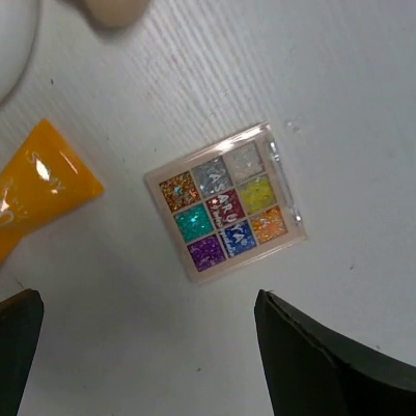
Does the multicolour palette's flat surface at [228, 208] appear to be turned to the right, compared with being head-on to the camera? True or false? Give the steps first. Normal (right, down, forward): (0.18, 0.18, -0.97)
Result: true
